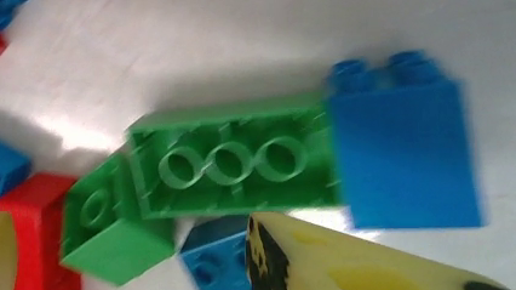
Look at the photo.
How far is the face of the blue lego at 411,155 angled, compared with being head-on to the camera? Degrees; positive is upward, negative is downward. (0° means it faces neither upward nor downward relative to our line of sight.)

-19

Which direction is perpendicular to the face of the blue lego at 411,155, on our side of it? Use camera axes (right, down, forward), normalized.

[-0.11, 0.31, -0.94]

